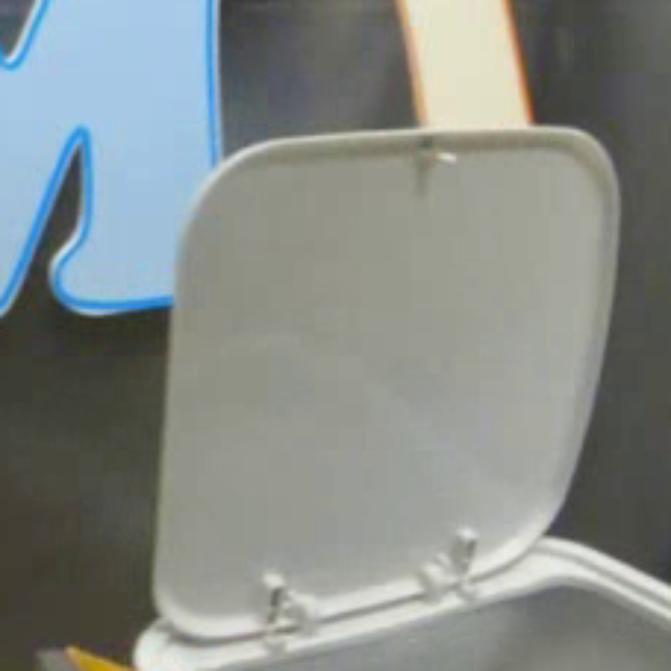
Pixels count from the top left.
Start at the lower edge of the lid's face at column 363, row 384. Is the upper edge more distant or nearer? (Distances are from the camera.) Nearer
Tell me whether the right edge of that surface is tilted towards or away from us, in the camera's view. Away from us
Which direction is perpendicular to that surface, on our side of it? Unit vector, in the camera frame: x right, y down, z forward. x=0.56, y=0.22, z=-0.80
